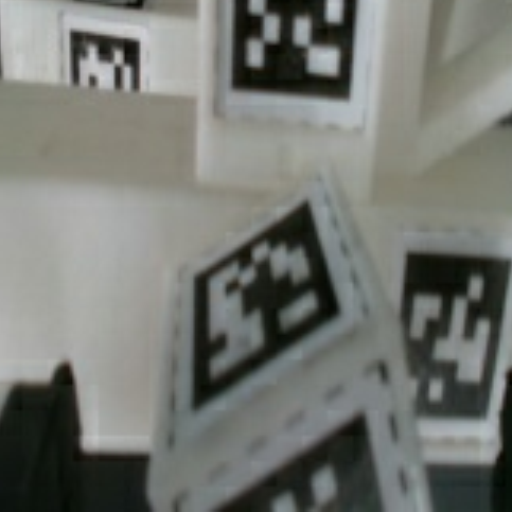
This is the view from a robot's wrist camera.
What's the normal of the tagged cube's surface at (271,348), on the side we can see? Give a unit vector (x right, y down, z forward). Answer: x=-0.35, y=-0.80, z=-0.48
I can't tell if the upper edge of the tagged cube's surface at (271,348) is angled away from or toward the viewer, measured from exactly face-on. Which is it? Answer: away
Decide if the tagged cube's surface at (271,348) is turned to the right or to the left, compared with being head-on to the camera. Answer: left
